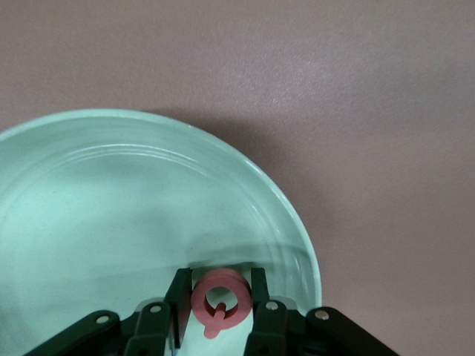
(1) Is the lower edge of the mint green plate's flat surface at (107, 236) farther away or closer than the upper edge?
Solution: Farther away
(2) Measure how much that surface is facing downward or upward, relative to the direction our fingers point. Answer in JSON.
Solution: {"direction": "down", "degrees": 5}
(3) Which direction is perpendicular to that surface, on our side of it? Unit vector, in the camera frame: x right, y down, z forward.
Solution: [0.04, 0.20, -0.98]
